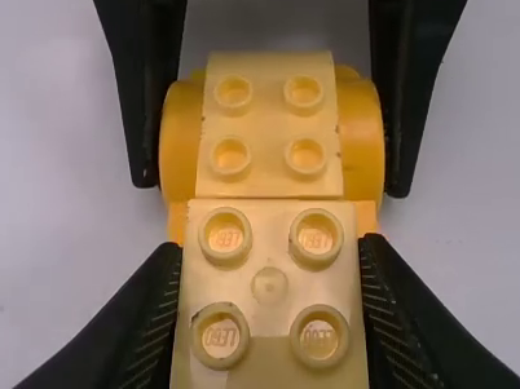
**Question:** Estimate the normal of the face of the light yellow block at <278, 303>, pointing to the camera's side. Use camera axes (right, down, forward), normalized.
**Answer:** [-0.01, -0.37, -0.93]

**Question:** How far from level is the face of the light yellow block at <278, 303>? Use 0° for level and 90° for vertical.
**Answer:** 3°

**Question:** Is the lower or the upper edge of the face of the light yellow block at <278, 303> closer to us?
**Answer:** lower

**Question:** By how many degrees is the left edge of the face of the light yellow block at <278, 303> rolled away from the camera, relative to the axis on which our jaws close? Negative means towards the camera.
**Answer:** 0

